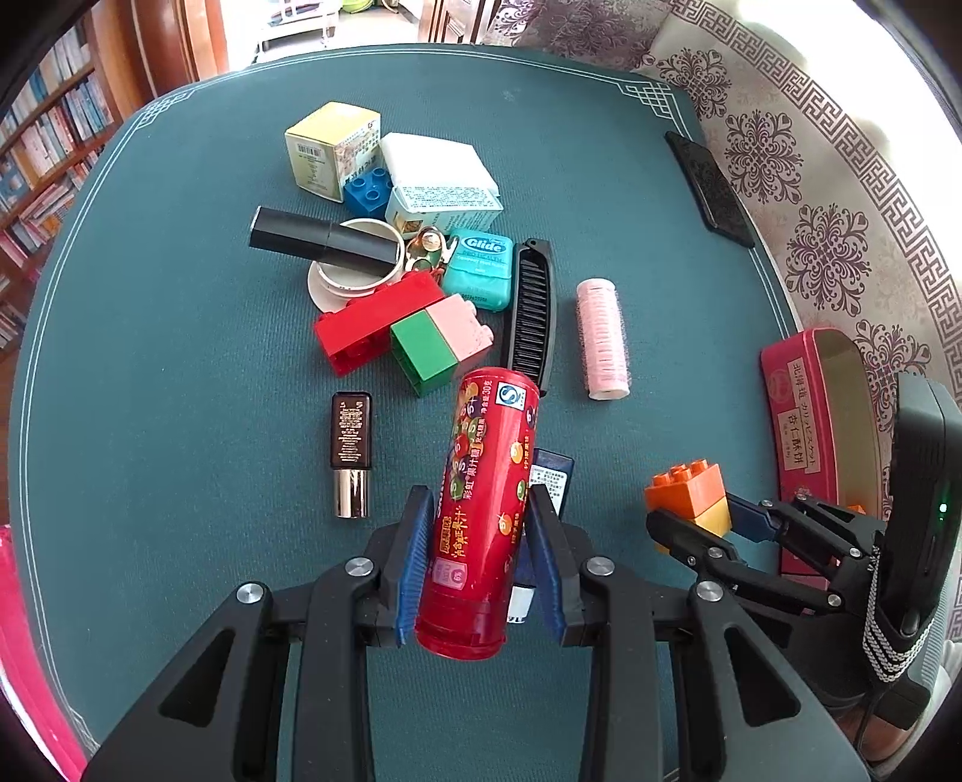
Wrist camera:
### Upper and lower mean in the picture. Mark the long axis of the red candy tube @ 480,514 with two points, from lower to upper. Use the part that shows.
459,659 and 499,367

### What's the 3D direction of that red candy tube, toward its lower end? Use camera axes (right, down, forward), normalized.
[-0.13, 0.95, -0.28]

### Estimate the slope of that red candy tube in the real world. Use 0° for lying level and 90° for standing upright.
1°.

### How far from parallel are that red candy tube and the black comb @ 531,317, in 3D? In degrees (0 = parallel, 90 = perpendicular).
2°.

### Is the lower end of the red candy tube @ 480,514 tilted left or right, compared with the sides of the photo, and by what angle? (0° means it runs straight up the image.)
Left by 8°.

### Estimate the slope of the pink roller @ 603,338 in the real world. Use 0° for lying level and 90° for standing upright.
1°.

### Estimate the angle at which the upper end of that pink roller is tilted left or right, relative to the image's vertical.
Left by 10°.

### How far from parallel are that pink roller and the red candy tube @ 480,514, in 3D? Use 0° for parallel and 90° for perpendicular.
10°.

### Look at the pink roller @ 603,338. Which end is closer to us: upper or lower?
Lower.

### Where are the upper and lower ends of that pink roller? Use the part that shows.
591,278 and 612,399

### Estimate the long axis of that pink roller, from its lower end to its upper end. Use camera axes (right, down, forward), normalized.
[-0.04, -0.96, 0.28]

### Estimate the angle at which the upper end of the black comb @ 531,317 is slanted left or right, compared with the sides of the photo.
Right by 3°.

